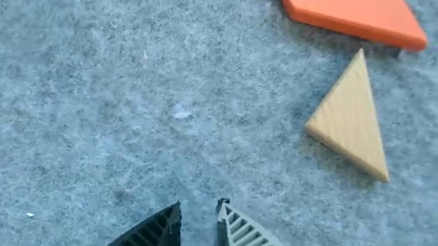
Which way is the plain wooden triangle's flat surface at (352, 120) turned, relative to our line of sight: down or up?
up
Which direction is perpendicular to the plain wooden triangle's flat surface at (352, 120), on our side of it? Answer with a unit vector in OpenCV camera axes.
x=-0.05, y=-0.18, z=-0.98
